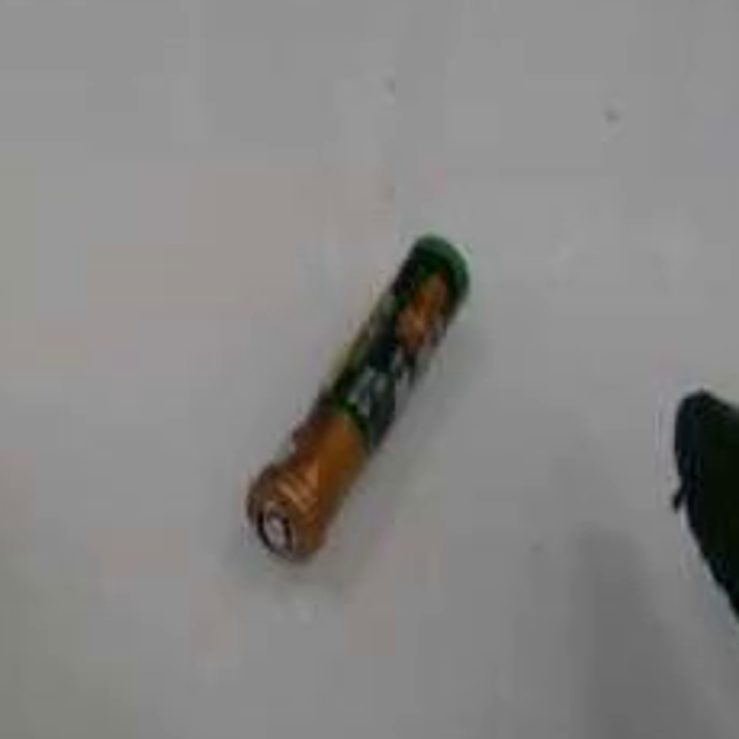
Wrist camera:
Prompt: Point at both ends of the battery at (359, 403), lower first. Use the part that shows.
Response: (268, 551) and (453, 250)

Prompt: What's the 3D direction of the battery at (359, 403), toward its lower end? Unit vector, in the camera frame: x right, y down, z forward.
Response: (-0.49, 0.60, -0.63)

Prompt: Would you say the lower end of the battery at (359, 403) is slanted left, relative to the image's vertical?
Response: Yes

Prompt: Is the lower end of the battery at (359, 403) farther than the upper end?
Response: No

